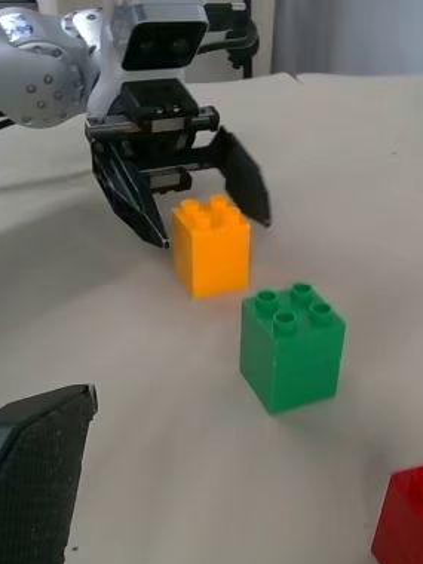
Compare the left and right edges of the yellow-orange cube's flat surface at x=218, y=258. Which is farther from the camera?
The right edge.

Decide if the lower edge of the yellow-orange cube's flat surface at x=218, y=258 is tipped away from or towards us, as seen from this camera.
Away.

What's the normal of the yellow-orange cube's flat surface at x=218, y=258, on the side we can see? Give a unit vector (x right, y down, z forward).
x=0.37, y=0.46, z=-0.81

